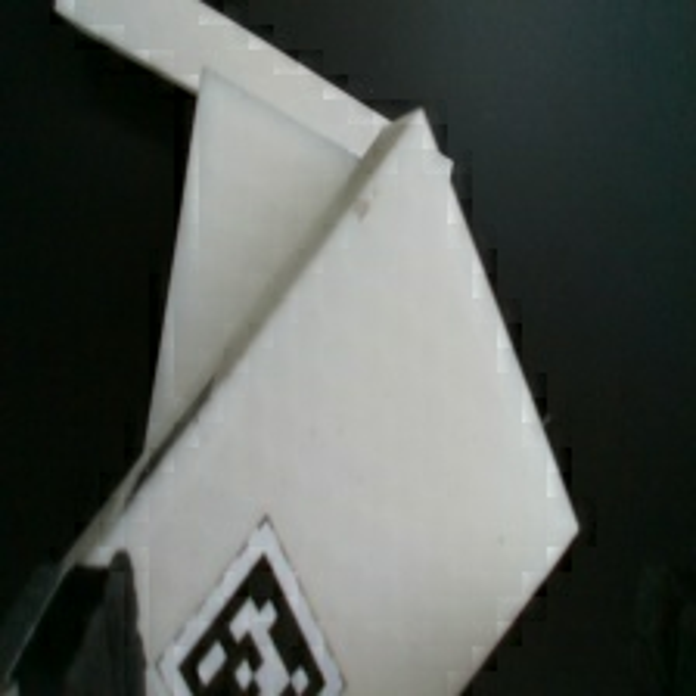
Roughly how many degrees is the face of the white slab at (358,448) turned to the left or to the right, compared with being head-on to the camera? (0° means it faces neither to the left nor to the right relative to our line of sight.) to the right by 8°
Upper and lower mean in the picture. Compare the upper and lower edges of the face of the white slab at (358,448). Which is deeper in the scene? the lower edge
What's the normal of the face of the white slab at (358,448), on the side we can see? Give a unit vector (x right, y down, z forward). x=0.11, y=0.16, z=-0.98
